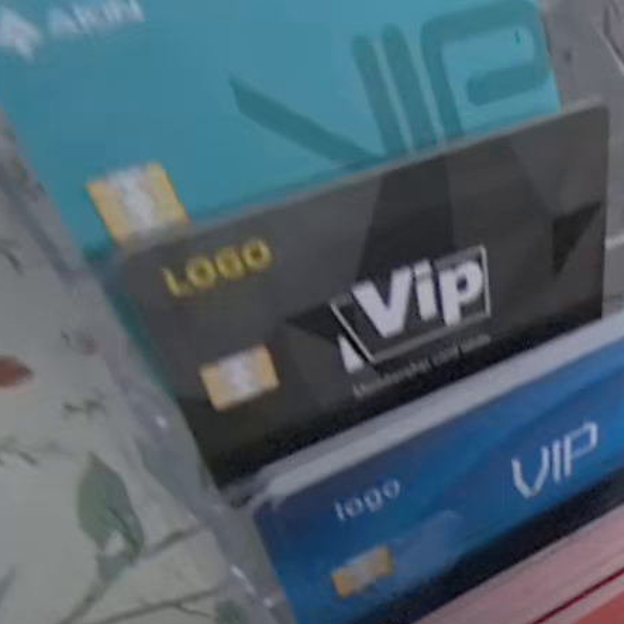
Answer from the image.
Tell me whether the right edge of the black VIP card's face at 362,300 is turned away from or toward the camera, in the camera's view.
Away.

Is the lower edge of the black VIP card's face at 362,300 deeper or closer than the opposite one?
Deeper.

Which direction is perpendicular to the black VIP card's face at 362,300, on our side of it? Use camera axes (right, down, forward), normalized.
(0.44, 0.56, -0.70)

